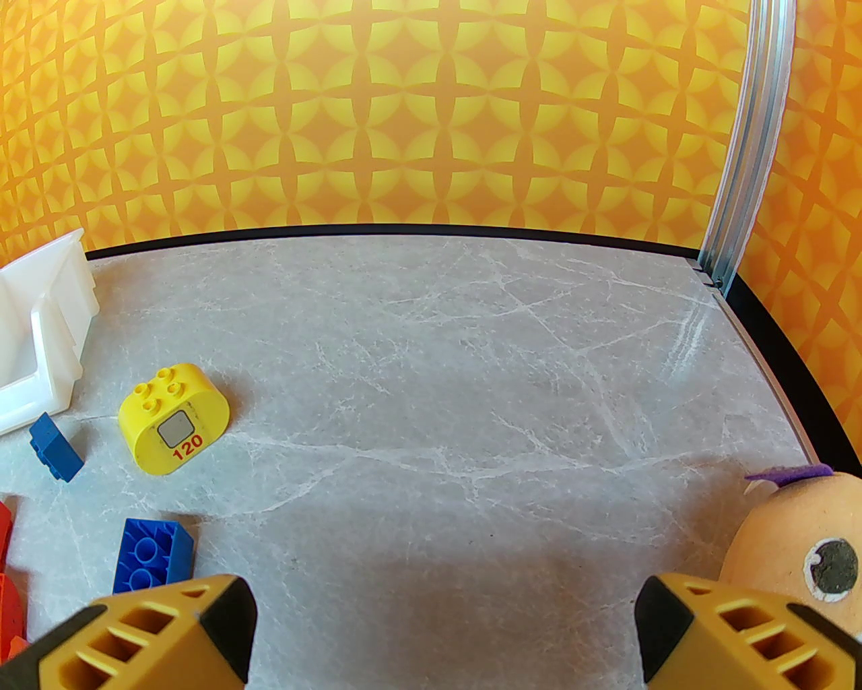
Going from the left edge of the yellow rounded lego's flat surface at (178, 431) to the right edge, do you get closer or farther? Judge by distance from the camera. Farther.
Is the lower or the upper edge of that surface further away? The lower edge.
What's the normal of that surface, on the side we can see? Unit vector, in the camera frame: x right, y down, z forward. [0.76, 0.41, -0.51]
